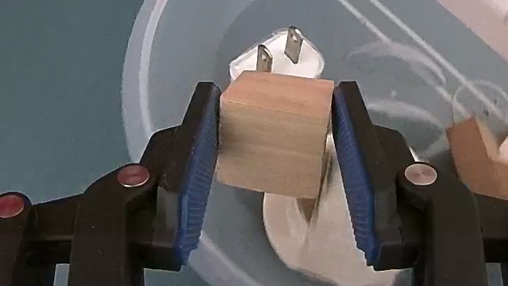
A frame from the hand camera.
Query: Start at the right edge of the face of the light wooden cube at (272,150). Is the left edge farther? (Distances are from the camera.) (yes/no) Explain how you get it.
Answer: Normal (right, down, forward): [-0.24, 0.58, -0.78]
Result: Yes
